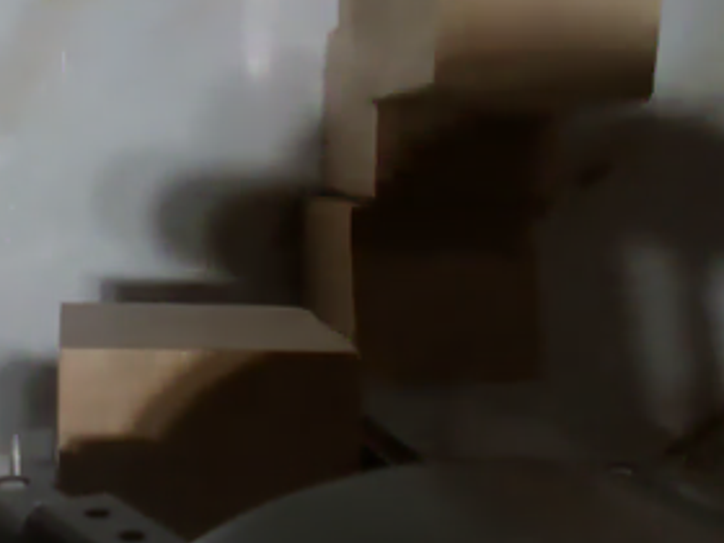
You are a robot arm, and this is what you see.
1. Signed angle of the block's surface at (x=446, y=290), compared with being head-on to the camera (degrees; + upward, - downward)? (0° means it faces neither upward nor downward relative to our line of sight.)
-7
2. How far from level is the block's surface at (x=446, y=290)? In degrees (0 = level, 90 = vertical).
1°.
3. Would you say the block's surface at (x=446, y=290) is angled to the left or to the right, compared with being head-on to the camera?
Right.
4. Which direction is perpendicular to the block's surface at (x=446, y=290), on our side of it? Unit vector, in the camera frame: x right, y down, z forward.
(0.29, 0.11, -0.95)
